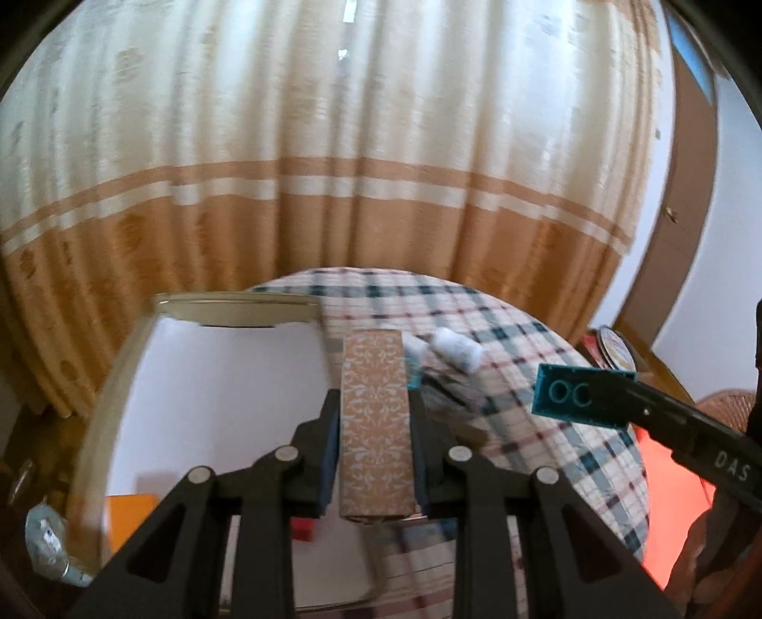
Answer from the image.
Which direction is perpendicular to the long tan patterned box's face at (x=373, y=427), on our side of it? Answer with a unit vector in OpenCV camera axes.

(-0.02, -0.68, -0.73)

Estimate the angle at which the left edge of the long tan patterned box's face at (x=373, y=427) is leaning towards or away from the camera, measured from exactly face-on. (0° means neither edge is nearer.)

2 degrees away

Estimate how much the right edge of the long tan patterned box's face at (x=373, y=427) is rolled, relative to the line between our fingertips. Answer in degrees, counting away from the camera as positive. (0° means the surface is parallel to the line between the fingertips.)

-3

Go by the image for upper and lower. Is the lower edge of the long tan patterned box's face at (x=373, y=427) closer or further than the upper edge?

Closer

